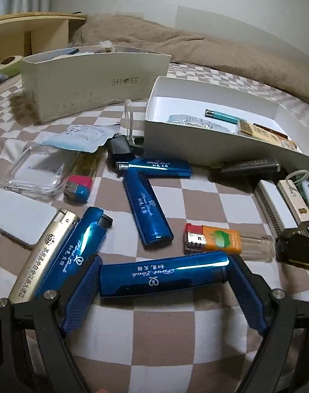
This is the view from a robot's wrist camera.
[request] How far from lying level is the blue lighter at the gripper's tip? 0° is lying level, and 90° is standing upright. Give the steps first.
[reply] Ends: right (233, 261); left (98, 283)
Axis, left to right (right, down, forward): (0.99, -0.12, 0.06)
Up: (0.09, -0.65, -0.75)
Result: 7 degrees
